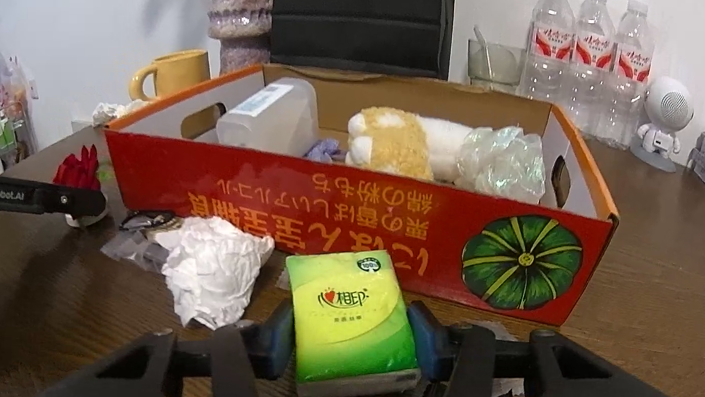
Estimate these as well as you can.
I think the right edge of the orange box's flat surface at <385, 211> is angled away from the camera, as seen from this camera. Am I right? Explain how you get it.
Normal (right, down, forward): x=-0.35, y=0.49, z=-0.80
Result: no
